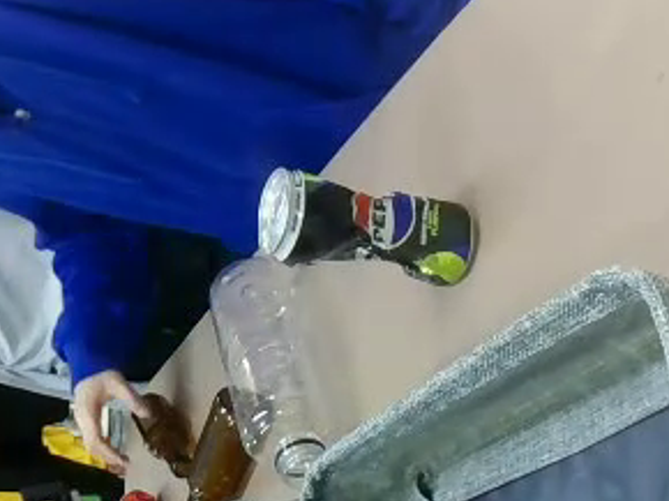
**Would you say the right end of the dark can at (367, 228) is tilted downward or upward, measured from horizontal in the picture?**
Down

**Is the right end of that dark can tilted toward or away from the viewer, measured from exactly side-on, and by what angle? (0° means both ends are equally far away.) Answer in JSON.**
{"direction": "away", "degrees": 26}

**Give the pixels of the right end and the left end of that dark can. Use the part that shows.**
(476, 245) and (258, 214)

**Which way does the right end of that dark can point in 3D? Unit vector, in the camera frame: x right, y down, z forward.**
[0.91, 0.11, 0.40]

